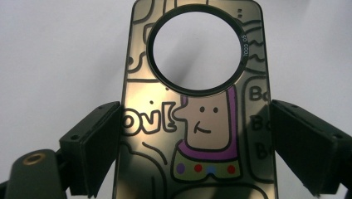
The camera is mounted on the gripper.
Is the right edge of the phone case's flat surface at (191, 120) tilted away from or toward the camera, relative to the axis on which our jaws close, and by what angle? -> Toward by 1 deg.
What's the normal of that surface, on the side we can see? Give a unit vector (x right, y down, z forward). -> [-0.01, -0.22, -0.97]
